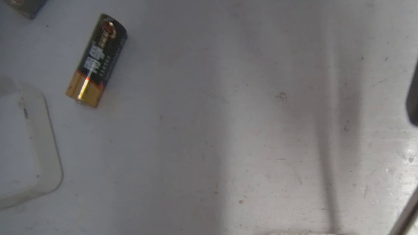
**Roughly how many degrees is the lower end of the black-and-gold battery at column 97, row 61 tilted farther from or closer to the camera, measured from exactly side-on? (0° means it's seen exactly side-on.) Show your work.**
Ends: lower column 78, row 102; upper column 116, row 20
Axis, upper to lower (right, down, forward): [-0.42, 0.88, -0.20]
Result: 10 deg closer

